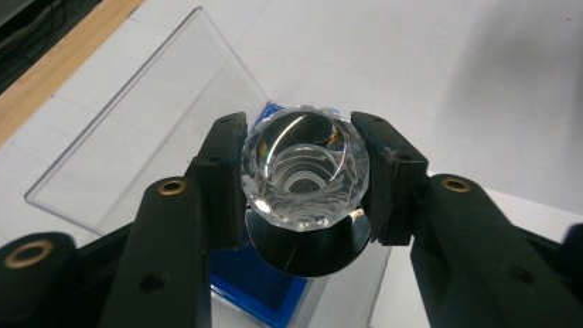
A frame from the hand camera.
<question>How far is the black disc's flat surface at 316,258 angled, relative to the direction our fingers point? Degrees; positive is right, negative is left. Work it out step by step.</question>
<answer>Normal (right, down, forward): x=-0.02, y=-0.36, z=-0.93
Fingers: x=-0.02, y=-0.32, z=0.95
Result: -4</answer>
